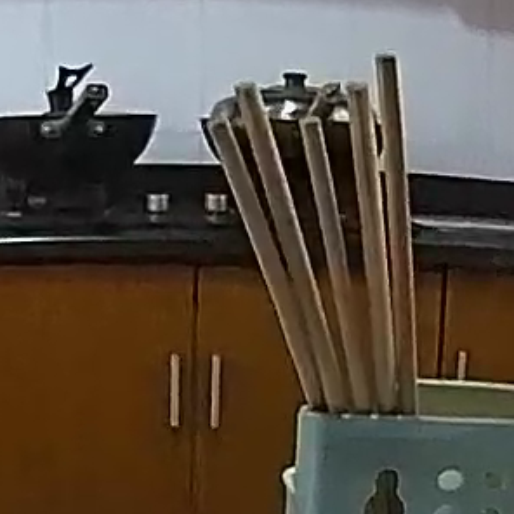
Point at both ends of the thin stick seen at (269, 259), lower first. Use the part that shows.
(319, 409) and (215, 111)
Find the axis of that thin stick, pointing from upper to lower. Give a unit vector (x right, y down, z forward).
x=0.29, y=0.86, z=0.42
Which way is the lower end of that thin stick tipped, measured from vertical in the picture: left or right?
Right.
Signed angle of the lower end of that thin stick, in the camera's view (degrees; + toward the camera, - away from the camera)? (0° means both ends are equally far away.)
-26
